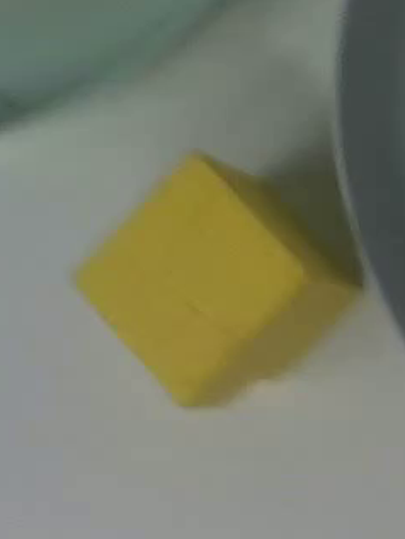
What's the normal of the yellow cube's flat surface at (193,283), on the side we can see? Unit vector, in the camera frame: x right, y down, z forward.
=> [-0.37, -0.13, -0.92]
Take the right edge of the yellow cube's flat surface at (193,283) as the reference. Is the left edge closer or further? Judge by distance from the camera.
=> further
